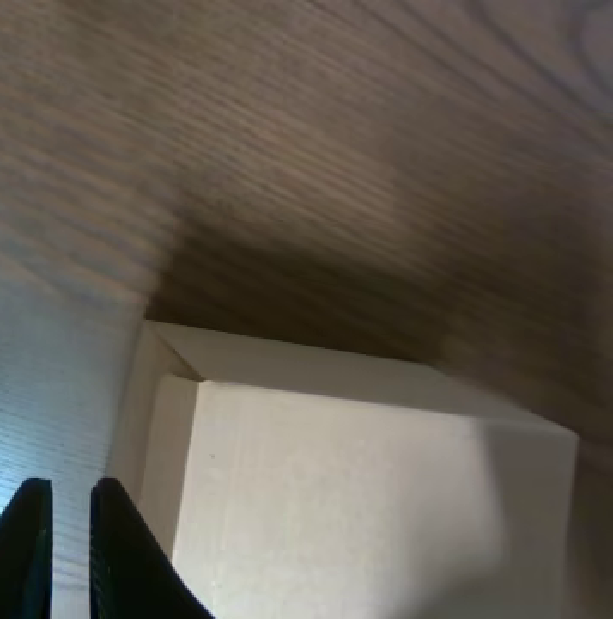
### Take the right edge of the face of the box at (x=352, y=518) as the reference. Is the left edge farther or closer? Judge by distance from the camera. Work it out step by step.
Normal (right, down, forward): x=0.54, y=0.15, z=-0.83
Result: closer

